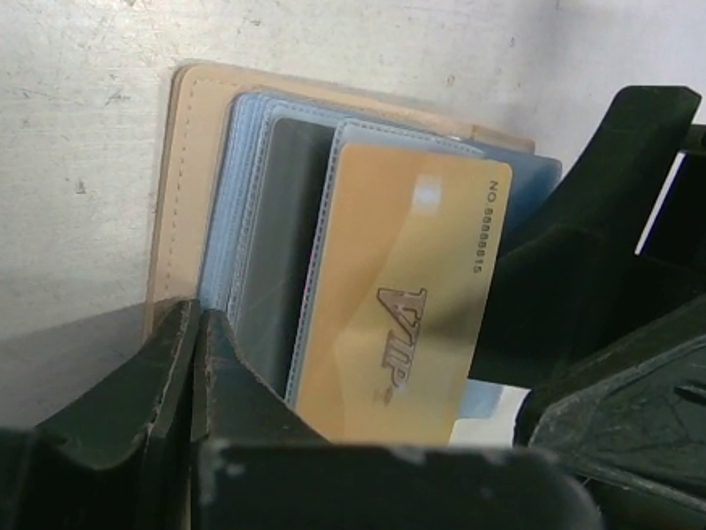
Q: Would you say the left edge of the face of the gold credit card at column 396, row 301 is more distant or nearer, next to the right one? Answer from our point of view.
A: nearer
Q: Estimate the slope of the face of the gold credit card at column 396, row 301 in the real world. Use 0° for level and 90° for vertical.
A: 26°
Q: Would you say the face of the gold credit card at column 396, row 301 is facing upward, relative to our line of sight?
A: no
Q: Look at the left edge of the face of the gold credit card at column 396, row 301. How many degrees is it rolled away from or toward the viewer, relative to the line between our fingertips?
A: toward by 16°
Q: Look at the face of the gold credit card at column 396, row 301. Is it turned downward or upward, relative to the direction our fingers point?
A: up
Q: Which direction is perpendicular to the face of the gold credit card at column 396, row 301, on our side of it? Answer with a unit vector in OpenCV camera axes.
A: (0.44, 0.25, -0.86)
